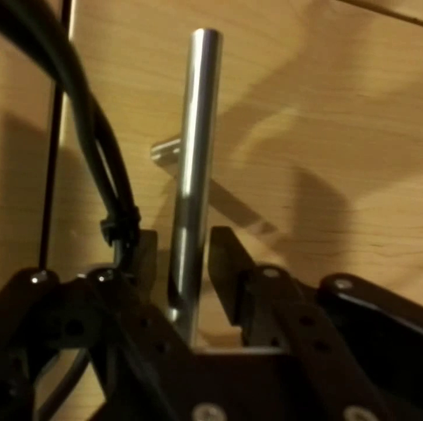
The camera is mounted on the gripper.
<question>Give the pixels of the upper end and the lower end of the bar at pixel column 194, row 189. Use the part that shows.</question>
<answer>column 207, row 28 and column 182, row 342</answer>
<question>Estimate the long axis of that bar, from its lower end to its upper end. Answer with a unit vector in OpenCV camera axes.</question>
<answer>(0.07, -1.00, 0.04)</answer>
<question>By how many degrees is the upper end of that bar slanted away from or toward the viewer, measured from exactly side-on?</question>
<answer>away by 5°</answer>
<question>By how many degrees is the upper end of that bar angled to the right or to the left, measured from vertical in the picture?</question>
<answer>right by 4°</answer>
